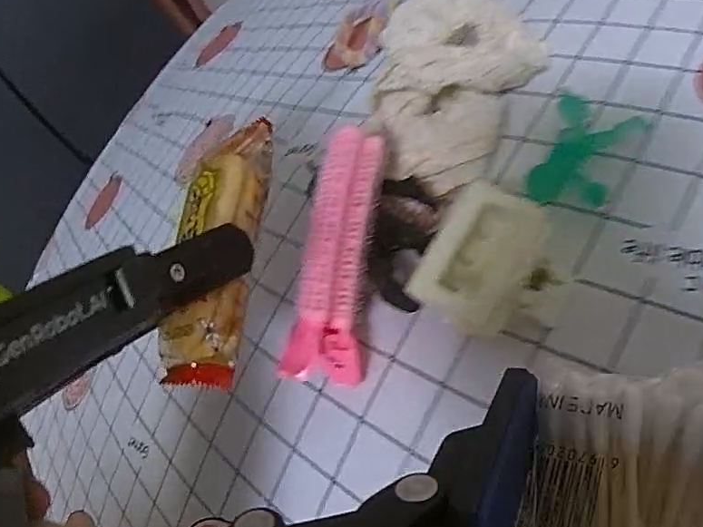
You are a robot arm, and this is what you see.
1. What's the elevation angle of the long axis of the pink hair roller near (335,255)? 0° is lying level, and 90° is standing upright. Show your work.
Ends: upper (361,128); lower (319,384)
Axis, lower to upper (right, down, forward): x=0.16, y=-0.98, z=0.13
Up: x=-0.60, y=-0.48, z=-0.65
Result: 16°
